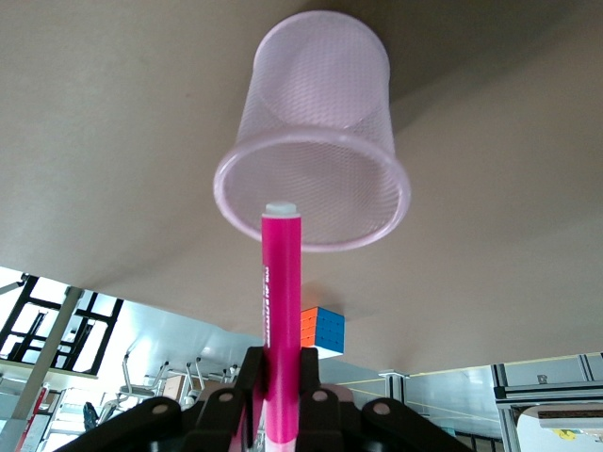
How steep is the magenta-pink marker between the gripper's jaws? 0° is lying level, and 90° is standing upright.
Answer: 48°
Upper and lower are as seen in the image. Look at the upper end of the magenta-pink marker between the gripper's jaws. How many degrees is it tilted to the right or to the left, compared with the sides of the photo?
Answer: to the left by 1°
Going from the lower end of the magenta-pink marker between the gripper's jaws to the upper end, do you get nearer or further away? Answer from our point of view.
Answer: nearer
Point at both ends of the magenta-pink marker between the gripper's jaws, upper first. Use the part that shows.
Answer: (280,201) and (284,451)
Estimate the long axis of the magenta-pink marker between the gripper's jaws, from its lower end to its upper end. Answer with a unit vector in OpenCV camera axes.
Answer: x=0.00, y=-0.98, z=-0.17
